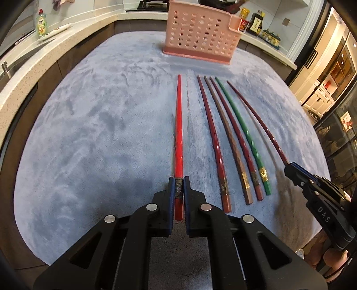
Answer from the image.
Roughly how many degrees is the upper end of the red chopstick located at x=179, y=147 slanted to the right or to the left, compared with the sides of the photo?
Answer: 0 deg
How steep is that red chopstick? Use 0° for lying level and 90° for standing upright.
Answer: 5 deg
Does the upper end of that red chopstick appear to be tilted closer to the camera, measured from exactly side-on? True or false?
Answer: false
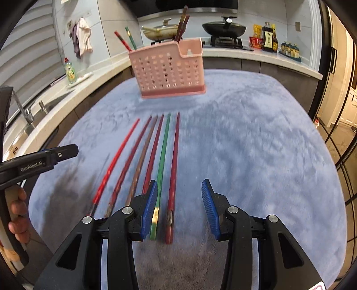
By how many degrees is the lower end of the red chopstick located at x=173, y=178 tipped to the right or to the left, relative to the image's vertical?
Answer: to the left by 4 deg
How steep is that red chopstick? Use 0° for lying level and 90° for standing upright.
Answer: 0 deg
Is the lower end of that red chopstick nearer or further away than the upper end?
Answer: nearer
